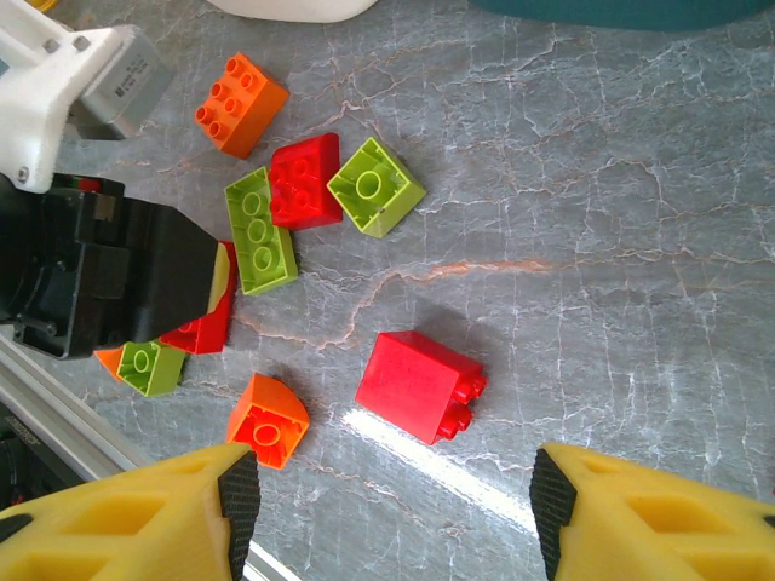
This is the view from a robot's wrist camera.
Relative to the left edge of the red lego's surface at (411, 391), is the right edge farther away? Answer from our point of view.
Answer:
No.
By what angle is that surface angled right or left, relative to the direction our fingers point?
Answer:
Left by 31°.
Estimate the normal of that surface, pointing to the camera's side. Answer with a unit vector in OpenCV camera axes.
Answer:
x=-0.47, y=-0.05, z=-0.88
